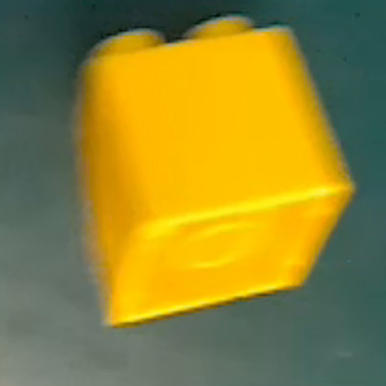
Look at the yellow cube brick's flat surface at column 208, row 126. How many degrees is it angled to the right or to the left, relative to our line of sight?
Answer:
16° right
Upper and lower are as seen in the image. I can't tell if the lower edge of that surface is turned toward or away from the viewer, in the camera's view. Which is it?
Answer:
toward
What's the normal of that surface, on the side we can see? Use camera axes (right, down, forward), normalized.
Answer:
x=0.24, y=-0.39, z=-0.89
